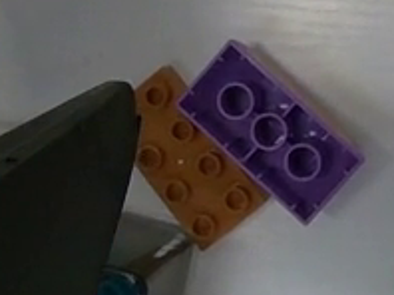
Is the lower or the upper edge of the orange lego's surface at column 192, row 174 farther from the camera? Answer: lower
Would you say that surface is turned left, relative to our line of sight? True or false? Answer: true
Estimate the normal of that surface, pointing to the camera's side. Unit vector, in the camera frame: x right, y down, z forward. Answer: x=-0.29, y=0.13, z=-0.95
